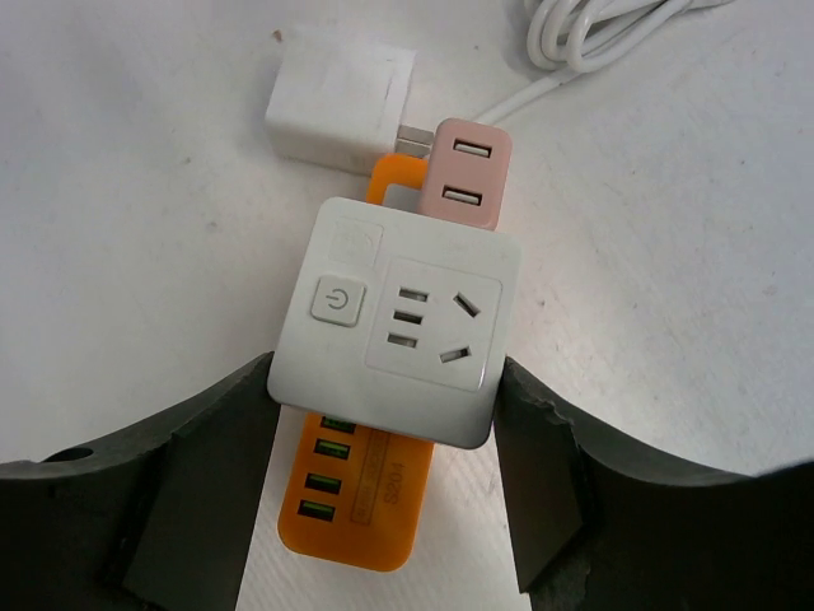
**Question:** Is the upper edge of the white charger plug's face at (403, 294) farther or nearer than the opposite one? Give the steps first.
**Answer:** Normal (right, down, forward): (0.02, -0.22, -0.98)
Result: Farther.

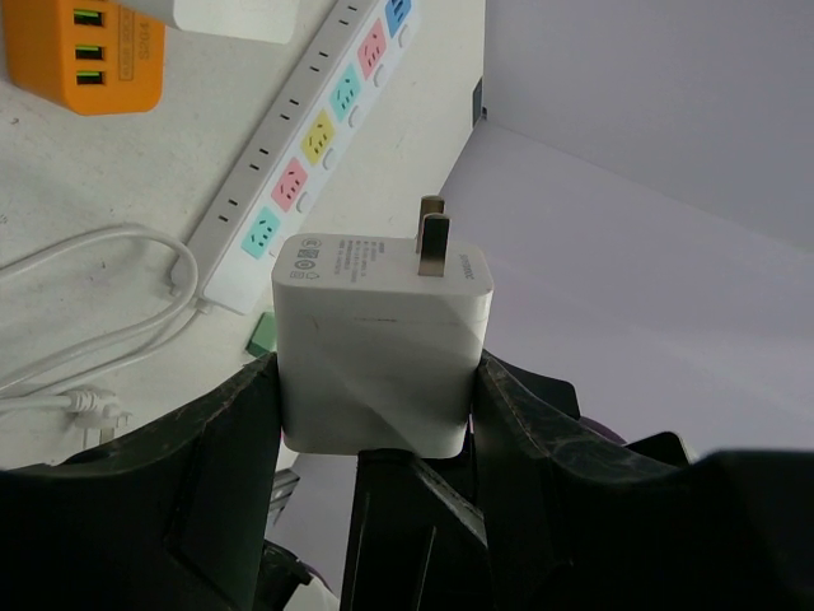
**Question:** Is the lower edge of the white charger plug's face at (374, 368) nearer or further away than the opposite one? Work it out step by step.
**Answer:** Normal (right, down, forward): (0.04, 0.51, -0.86)
Result: Further away.

